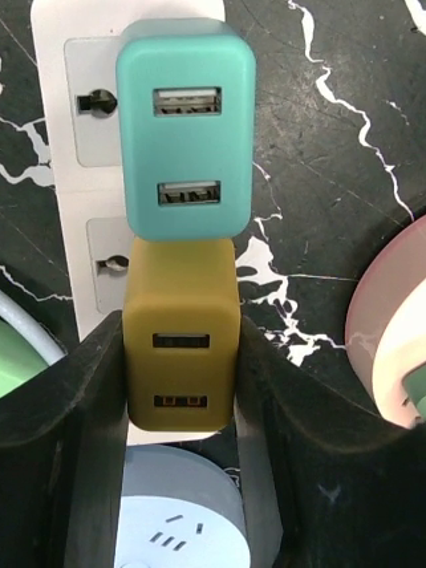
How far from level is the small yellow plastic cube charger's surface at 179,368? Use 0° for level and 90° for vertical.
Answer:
7°
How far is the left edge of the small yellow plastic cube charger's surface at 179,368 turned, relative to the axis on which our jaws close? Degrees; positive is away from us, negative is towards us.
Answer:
2
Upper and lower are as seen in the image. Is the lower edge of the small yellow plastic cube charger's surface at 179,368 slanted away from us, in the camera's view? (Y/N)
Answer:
Y
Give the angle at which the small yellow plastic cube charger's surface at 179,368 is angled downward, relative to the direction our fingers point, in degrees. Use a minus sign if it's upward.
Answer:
-23
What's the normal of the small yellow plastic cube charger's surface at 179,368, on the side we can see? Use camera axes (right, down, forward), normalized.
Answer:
x=0.00, y=0.51, z=-0.86
